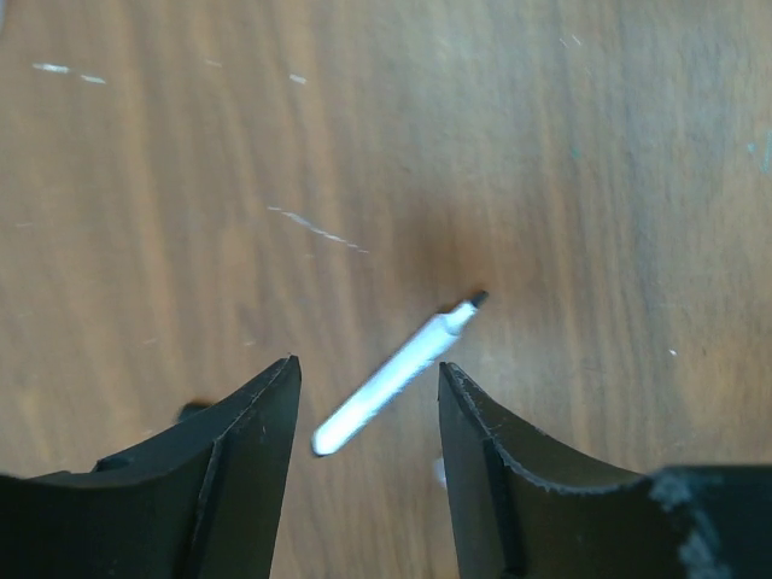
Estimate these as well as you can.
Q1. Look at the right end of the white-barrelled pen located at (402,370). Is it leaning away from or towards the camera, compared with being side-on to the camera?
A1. towards

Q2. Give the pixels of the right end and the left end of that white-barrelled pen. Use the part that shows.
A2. (485,291) and (315,452)

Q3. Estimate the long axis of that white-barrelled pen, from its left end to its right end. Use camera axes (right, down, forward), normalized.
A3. (0.64, -0.68, -0.37)

